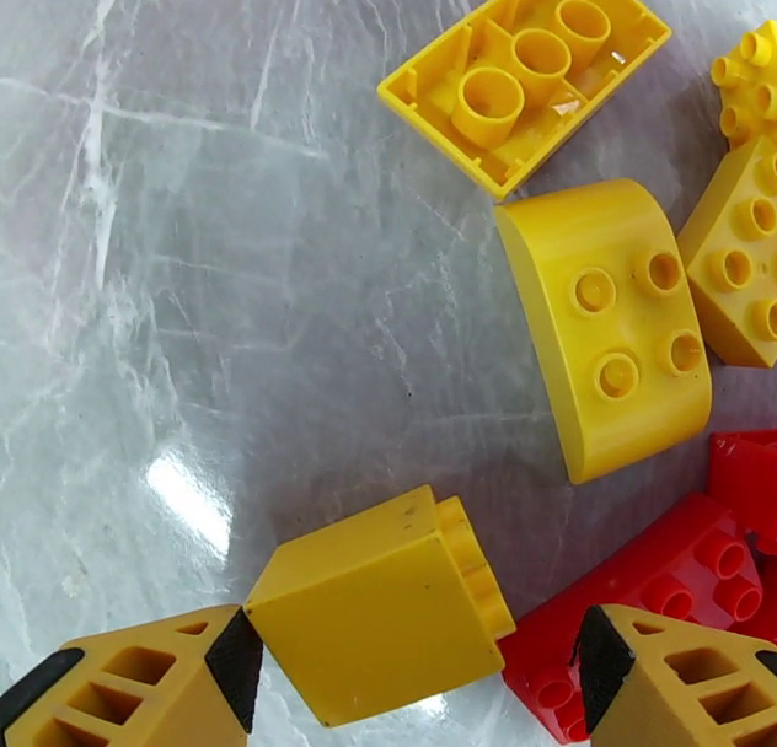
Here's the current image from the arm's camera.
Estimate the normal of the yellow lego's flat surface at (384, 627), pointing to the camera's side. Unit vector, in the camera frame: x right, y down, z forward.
[-0.03, 0.04, -1.00]
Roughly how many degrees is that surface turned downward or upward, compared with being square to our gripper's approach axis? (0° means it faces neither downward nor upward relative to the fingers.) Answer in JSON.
{"direction": "up", "degrees": 25}
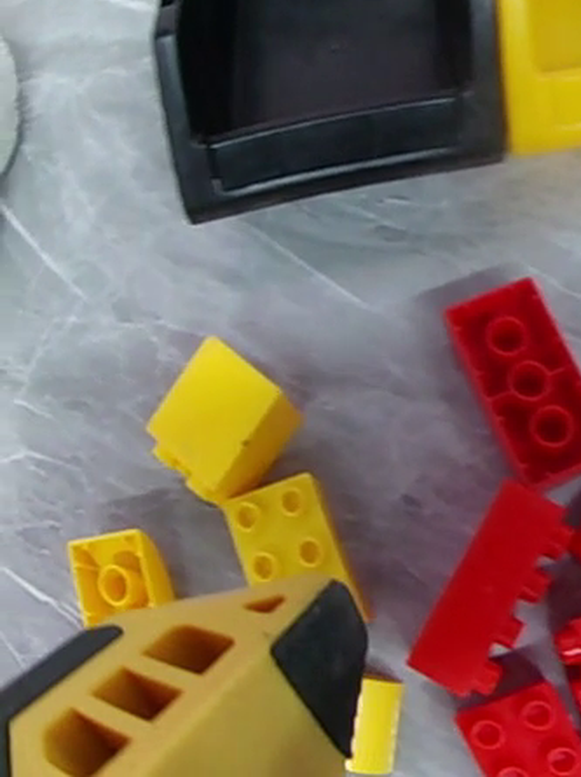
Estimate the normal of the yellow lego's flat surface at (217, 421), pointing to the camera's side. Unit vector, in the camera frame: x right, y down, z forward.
[-0.24, -0.29, -0.93]
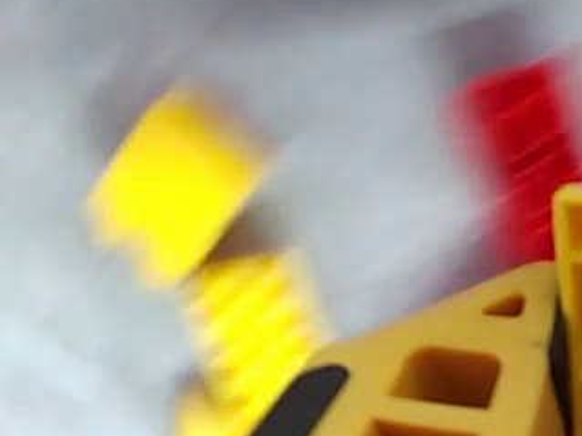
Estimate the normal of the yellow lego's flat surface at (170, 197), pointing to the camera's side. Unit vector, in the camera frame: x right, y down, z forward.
[-0.13, 0.16, -0.98]
